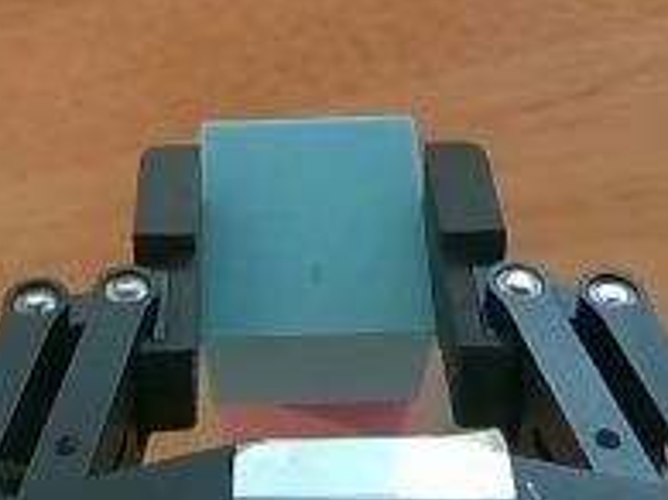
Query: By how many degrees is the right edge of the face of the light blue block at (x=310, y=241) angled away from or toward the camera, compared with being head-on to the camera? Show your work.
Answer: Normal (right, down, forward): x=0.02, y=-0.41, z=-0.91
Result: 0 deg
